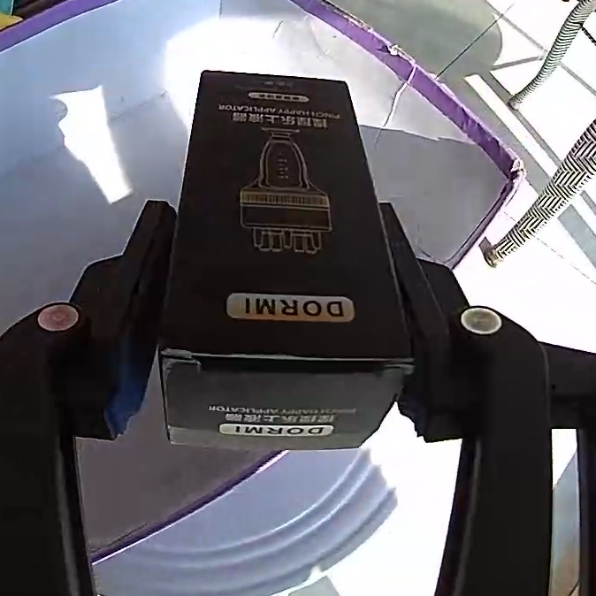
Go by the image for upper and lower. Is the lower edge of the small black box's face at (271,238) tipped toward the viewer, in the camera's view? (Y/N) Y
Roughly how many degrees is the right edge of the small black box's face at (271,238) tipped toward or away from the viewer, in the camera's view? Away from the viewer by 4 deg.
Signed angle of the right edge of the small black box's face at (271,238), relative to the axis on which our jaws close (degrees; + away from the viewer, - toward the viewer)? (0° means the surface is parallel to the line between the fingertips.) 2
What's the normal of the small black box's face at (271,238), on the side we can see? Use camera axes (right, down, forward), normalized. x=0.09, y=-0.56, z=-0.83
